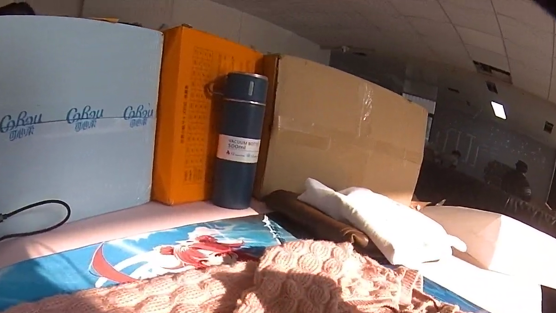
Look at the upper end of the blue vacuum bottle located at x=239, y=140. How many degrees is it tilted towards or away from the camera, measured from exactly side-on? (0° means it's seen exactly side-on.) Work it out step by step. Ends: upper x=248, y=72; lower x=229, y=208
Axis, lower to upper (right, down, forward): x=0.18, y=-0.98, z=-0.11
Result: 5° towards.
